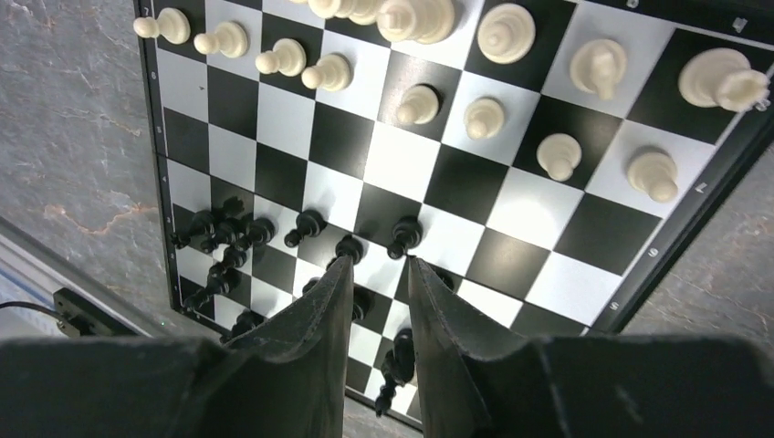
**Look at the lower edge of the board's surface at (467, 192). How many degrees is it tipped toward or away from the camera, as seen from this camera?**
Away by 23 degrees

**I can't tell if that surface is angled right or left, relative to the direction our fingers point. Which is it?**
Left

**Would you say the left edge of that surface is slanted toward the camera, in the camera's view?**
No

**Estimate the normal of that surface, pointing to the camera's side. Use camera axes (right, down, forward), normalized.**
[-0.34, 0.45, -0.83]

